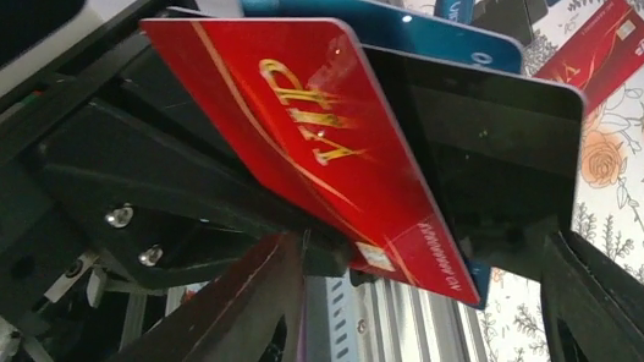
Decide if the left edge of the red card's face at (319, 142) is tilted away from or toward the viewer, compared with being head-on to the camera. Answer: away
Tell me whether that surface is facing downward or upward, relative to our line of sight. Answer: down
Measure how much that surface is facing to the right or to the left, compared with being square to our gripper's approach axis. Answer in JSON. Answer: {"direction": "left", "degrees": 24}
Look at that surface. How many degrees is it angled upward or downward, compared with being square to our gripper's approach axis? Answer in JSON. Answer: {"direction": "down", "degrees": 18}
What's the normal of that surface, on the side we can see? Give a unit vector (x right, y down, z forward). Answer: [-0.50, 0.75, -0.43]
